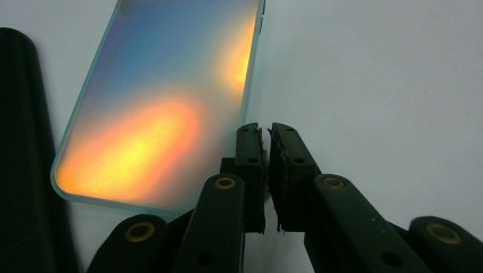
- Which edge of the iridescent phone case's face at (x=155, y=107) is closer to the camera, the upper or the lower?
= The lower edge
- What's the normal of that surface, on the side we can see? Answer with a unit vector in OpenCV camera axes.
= (0.03, -0.30, -0.95)
